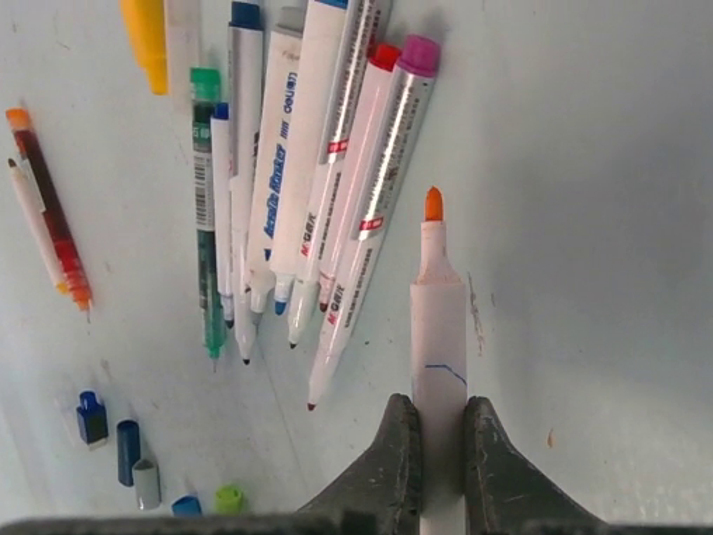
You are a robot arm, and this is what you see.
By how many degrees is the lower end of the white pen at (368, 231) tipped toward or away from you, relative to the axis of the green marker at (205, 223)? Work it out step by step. Ends: lower (311, 409); upper (429, 39)
Axis, upper to lower (right, down, forward): [-0.27, 0.83, 0.49]
Other ends: lower (213, 367); upper (198, 67)
Other axis, upper to lower: [-0.06, 0.93, 0.35]
Result: Away by 9°.
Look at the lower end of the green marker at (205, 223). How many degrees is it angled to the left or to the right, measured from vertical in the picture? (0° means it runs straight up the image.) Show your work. Ends: lower (213, 367); upper (198, 67)
Result: Right by 3°.
